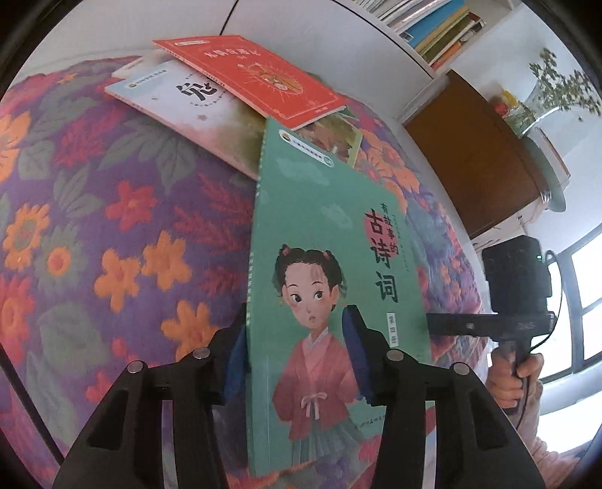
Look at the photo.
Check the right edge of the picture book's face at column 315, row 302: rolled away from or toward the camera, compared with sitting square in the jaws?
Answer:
Away from the camera.
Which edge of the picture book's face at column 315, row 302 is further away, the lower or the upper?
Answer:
The upper edge.
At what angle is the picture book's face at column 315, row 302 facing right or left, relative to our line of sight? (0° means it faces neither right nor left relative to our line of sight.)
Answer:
Right by 37 degrees.
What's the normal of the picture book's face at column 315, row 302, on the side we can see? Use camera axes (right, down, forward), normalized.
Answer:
(0.55, -0.35, -0.76)
